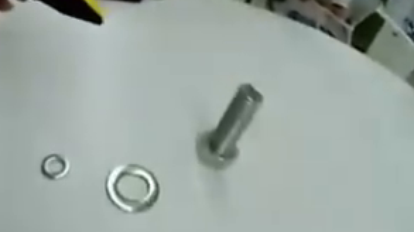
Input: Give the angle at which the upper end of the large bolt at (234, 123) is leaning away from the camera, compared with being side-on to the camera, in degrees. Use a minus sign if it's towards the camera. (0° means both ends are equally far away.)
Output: -36
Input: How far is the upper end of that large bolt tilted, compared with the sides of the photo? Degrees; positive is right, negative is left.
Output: 28
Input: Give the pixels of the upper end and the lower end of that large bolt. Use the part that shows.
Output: (253, 85) and (213, 160)
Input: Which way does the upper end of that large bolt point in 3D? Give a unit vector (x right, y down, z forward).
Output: x=0.34, y=-0.73, z=-0.59
